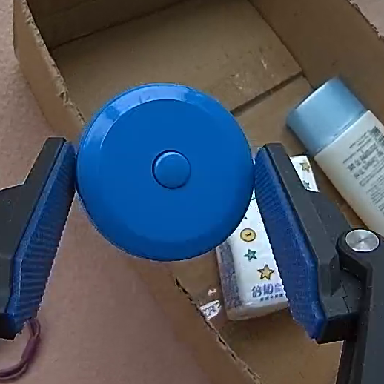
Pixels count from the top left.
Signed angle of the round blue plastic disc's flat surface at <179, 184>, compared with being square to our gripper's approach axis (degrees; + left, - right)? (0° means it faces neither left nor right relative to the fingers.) -13
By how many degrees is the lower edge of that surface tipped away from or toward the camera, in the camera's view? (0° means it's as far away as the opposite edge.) 1 deg away
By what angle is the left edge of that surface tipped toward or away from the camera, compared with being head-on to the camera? 13 deg toward
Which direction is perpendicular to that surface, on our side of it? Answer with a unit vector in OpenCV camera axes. x=0.25, y=0.03, z=-0.97
